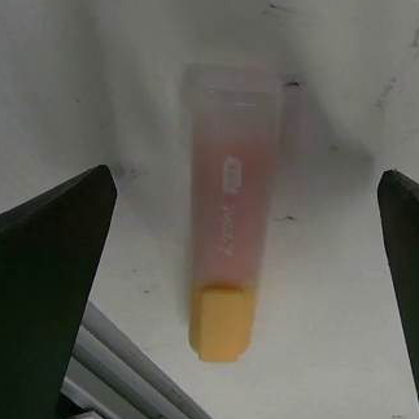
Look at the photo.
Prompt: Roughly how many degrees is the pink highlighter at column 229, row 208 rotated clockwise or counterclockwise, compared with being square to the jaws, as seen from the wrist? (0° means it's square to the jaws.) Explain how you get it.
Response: Ends: upper column 239, row 68; lower column 217, row 361
Axis, lower to upper (right, down, forward): (0.04, -0.83, -0.56)
Fingers: (0.07, -0.87, 0.48)
Result: 6° CW.

